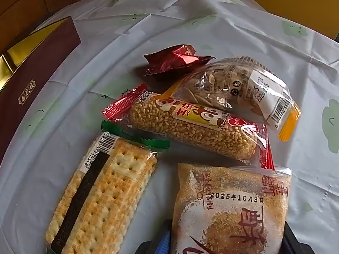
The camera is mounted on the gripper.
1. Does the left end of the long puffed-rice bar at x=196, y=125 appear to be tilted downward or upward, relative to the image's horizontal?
Upward
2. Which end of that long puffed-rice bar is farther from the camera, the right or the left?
The left end
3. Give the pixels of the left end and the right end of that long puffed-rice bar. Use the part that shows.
x=130, y=107 and x=260, y=146
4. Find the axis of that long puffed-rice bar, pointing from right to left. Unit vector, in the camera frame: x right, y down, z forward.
(-0.92, -0.28, 0.28)
